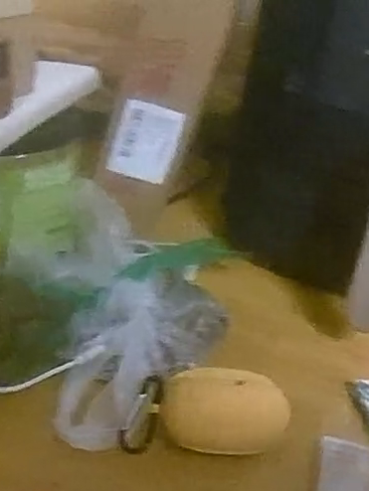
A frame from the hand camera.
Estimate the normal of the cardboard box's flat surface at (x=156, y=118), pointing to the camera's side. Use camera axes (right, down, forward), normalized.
[-0.13, 0.41, -0.90]
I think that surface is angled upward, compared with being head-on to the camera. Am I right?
No.
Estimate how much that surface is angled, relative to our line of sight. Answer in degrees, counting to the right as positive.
-9
